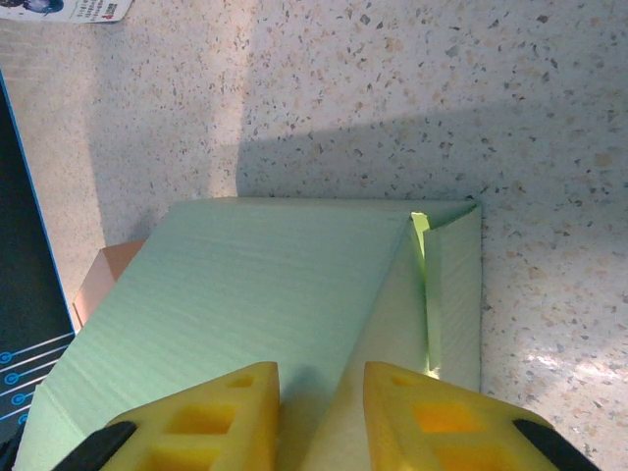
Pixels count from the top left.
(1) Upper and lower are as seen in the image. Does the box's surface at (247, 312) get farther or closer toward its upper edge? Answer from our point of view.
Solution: Farther
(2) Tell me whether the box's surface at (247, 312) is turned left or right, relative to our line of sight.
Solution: Left
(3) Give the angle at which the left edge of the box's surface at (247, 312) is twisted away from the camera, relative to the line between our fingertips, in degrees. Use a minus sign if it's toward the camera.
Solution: 28
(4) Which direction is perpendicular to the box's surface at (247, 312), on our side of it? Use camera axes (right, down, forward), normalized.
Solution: (-0.49, -0.60, -0.64)
